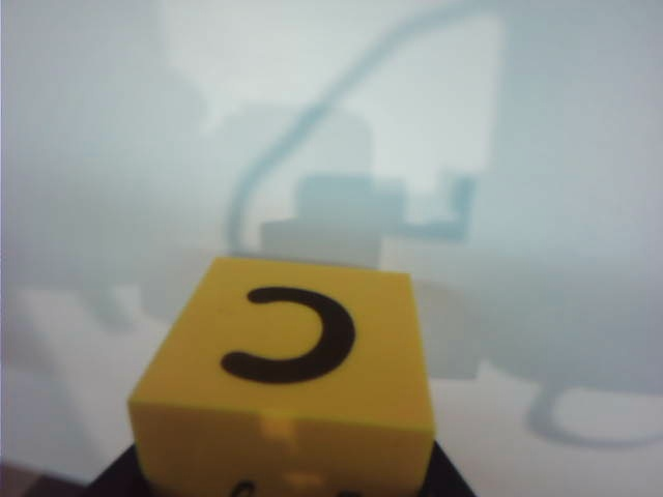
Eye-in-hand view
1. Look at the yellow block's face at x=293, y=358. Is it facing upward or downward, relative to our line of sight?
Up
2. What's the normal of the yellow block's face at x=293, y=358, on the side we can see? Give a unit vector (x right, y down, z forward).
[0.08, -0.88, -0.48]
